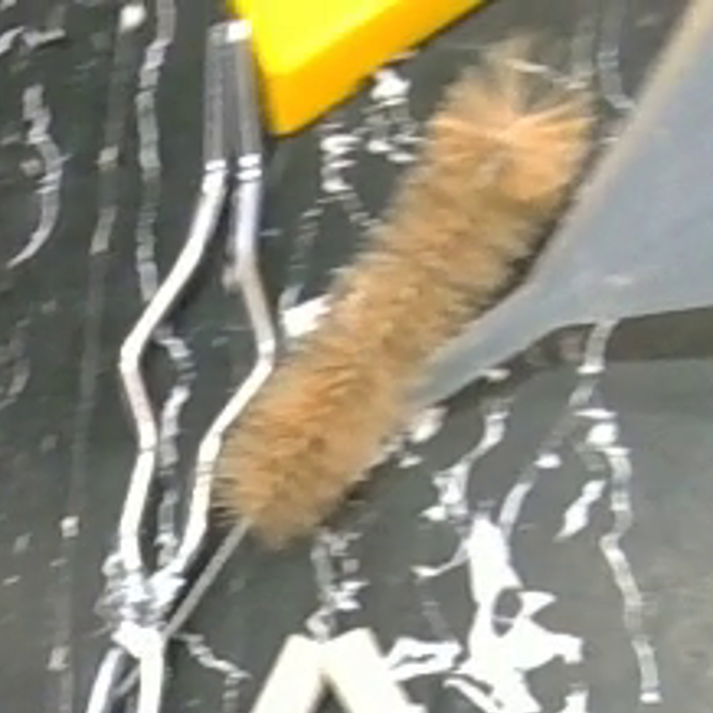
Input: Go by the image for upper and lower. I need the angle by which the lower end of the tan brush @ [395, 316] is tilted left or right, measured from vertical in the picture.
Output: 36° left
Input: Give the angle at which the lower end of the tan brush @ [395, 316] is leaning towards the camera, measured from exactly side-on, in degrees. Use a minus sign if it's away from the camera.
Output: -2
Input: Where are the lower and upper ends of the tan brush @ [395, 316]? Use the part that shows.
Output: [243, 528] and [570, 73]
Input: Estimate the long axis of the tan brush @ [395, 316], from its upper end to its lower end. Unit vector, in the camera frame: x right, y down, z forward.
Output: x=-0.58, y=0.81, z=0.07
